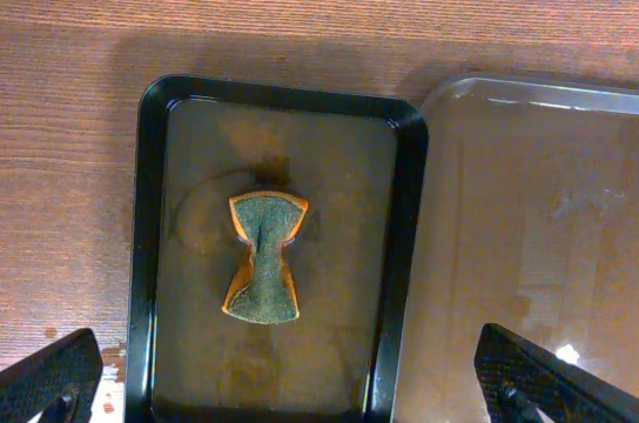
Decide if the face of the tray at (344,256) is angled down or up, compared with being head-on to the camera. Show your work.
Normal (right, down, forward): x=0.12, y=0.10, z=-0.99
Result: Down
